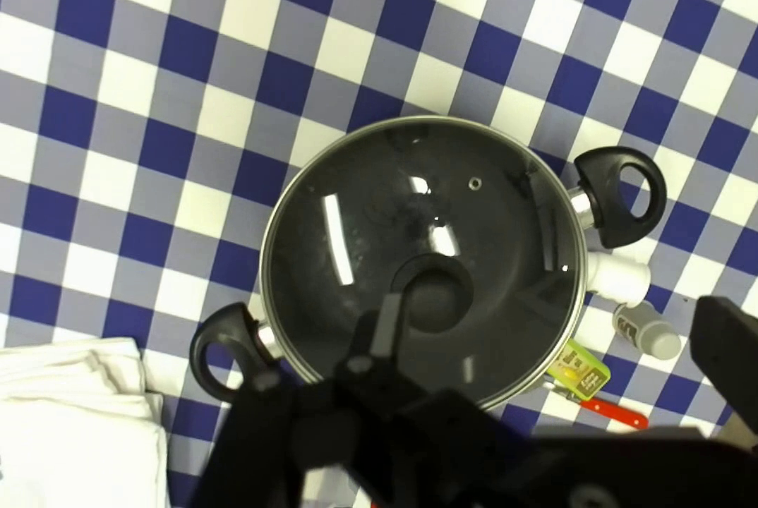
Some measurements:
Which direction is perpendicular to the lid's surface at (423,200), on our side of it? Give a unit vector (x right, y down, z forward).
[-0.08, 0.29, -0.95]
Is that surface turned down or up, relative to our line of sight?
down
